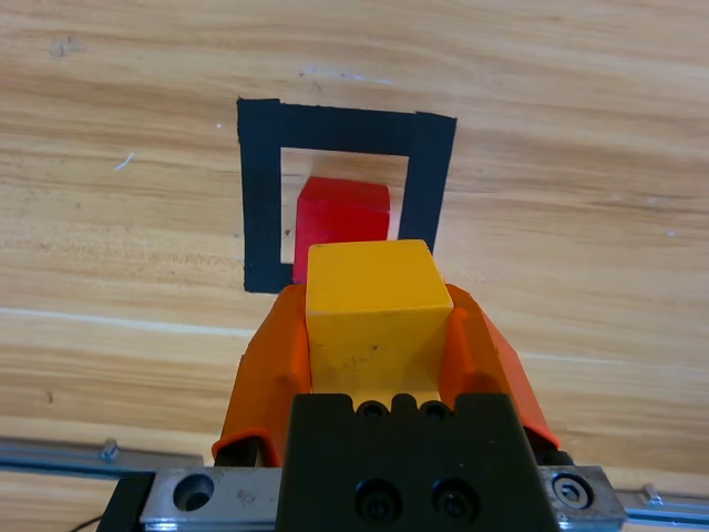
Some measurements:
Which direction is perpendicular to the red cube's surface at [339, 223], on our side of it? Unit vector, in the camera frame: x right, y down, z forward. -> [-0.07, 0.43, -0.90]
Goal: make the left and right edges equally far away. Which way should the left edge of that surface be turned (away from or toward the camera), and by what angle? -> Turn it toward the camera by 6°
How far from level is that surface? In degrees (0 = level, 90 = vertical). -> 2°
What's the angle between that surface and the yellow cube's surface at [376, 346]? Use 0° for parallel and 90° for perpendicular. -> 9°
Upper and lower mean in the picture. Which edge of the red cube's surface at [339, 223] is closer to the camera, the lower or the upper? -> The upper edge
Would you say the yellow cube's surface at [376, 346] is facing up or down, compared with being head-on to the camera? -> Down
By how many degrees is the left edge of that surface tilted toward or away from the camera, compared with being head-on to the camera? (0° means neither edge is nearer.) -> Toward the camera by 7°
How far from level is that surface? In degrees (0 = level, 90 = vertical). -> 7°
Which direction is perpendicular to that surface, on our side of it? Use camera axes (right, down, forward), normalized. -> [0.05, 0.51, -0.86]
